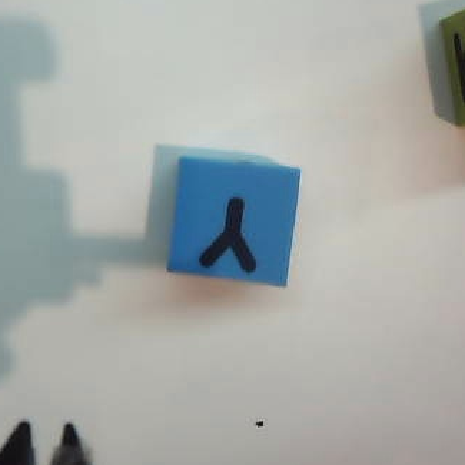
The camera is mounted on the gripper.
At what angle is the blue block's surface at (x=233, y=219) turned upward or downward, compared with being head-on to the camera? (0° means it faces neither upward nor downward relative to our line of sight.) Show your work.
Normal (right, down, forward): [0.07, 0.16, -0.99]
Result: 8° down.
